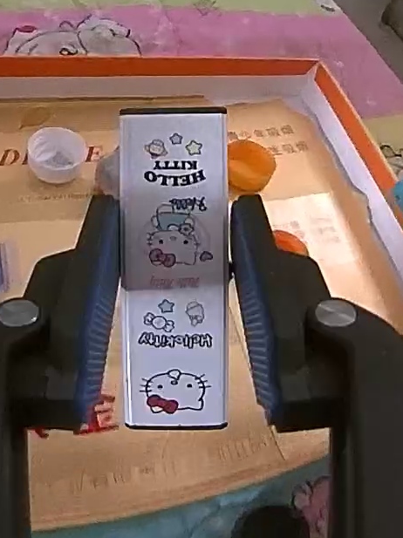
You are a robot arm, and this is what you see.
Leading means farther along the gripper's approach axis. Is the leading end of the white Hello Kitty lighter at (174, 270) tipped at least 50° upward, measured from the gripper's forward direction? yes
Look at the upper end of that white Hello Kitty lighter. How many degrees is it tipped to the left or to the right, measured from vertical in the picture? to the left by 2°
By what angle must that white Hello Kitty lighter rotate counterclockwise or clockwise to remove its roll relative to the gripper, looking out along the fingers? turn it clockwise by 2°
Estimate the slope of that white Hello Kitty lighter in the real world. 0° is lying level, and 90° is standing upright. 35°
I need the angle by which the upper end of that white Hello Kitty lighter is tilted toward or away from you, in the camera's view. toward me by 9°
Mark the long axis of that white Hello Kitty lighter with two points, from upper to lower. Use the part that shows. (170, 108) and (178, 431)
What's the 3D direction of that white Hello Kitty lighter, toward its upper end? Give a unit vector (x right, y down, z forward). x=-0.03, y=-0.99, z=-0.14
